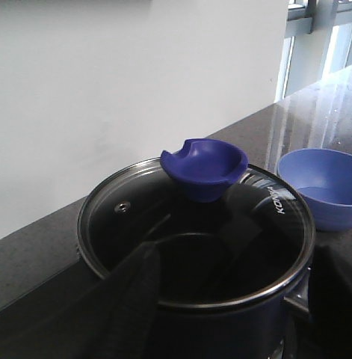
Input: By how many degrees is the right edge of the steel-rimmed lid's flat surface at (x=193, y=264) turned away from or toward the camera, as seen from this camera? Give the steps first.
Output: Normal (right, down, forward): (-0.11, -0.75, -0.65)
Result: 6° toward the camera
